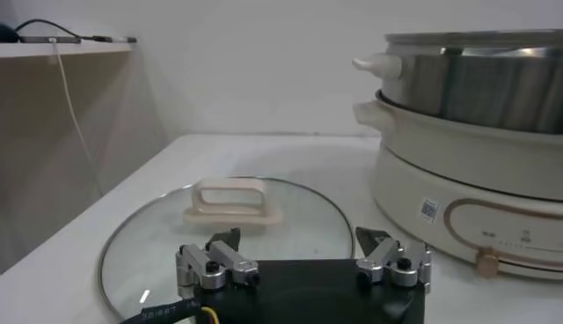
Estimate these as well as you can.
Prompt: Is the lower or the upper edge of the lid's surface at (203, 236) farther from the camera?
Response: Upper.

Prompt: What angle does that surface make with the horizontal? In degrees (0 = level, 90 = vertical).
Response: 1°.

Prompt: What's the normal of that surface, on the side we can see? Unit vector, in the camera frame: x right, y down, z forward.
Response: x=-0.01, y=-0.91, z=-0.41

